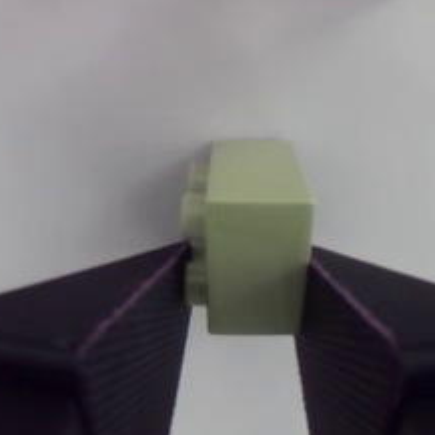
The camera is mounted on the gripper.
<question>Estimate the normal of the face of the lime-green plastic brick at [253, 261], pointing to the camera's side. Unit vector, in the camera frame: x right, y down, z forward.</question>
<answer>[-0.04, 0.48, -0.88]</answer>
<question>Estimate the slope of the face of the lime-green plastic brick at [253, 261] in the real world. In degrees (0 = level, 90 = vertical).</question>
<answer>7°.</answer>
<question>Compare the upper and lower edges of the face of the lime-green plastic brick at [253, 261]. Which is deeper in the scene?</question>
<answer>The lower edge.</answer>
